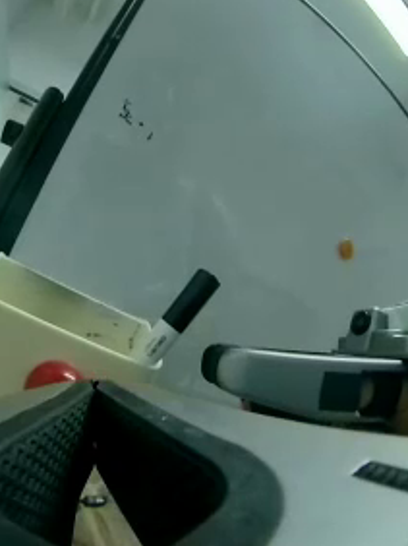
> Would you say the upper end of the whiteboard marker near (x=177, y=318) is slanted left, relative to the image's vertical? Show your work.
Ends: upper (x=211, y=274); lower (x=141, y=360)
Result: No.
